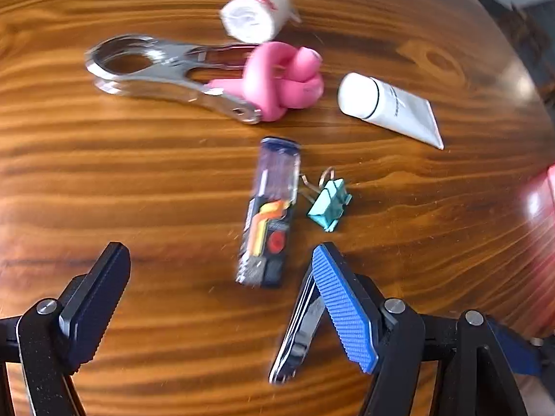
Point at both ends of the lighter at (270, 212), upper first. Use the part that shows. (283, 138) and (254, 286)
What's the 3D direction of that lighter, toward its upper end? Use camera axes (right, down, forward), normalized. [0.16, -0.93, 0.32]
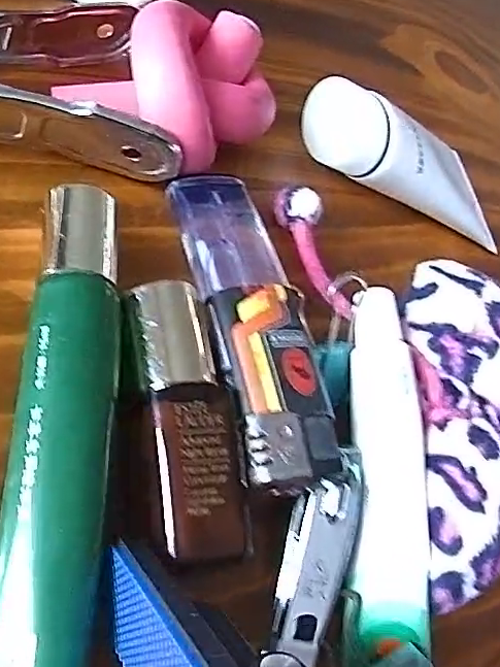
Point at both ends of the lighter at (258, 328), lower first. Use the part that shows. (307, 488) and (193, 173)
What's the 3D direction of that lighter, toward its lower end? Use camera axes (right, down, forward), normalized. [0.31, 0.83, -0.47]
